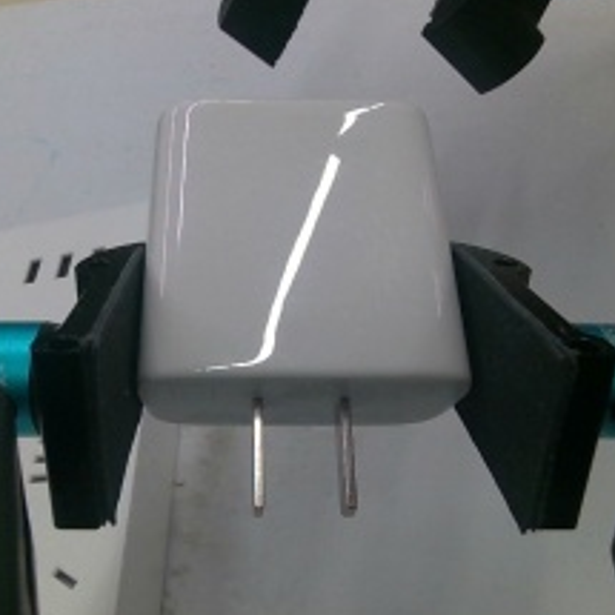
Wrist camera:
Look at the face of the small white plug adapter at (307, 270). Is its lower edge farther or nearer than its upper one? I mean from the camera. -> Nearer
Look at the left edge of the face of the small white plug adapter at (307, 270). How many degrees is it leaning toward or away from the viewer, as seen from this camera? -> Toward the viewer by 5°
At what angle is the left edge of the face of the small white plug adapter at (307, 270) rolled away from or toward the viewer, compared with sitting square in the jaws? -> Away from the viewer by 1°
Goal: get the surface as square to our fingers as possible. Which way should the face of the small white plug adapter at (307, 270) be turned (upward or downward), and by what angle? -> Turn it downward by 45°
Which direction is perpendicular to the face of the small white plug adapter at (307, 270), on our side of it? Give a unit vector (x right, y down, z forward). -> x=0.07, y=-0.43, z=-0.90
